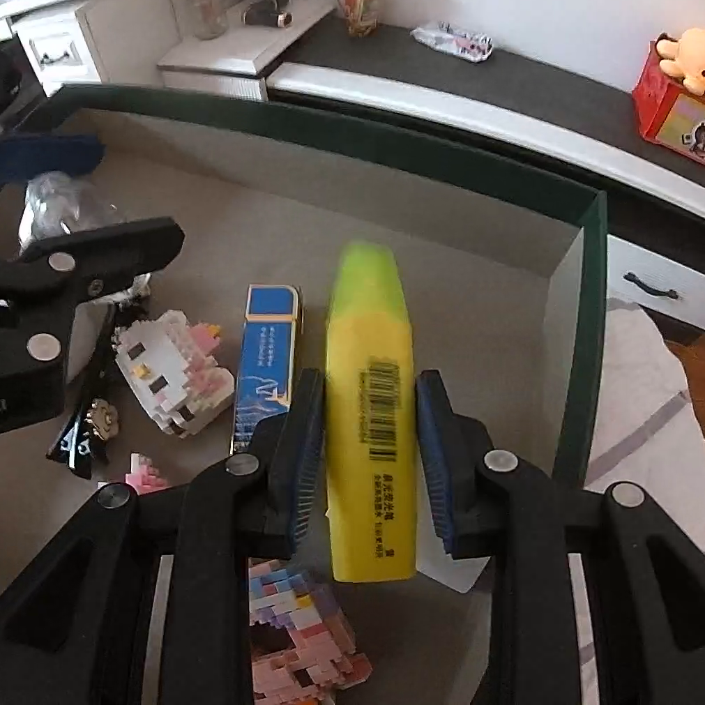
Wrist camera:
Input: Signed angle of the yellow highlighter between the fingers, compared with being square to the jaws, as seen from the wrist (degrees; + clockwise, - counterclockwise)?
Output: -1
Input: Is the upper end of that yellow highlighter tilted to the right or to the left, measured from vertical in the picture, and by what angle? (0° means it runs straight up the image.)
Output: Left by 1°.
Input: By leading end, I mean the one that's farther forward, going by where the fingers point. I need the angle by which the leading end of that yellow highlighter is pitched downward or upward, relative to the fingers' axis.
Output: Up by 50°.
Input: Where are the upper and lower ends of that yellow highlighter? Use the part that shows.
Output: 368,242 and 375,581
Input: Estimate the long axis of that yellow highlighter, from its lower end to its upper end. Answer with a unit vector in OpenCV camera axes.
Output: (-0.01, -0.97, 0.25)
